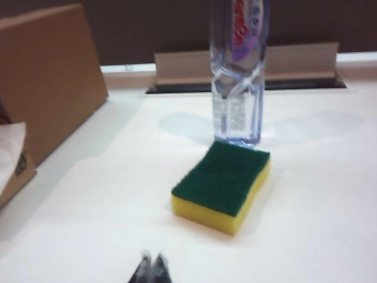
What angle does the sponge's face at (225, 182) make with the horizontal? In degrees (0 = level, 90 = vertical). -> 2 degrees
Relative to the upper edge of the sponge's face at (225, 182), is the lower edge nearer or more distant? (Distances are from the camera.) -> nearer
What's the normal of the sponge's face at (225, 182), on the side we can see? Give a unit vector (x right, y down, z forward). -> [-0.08, -0.83, -0.55]
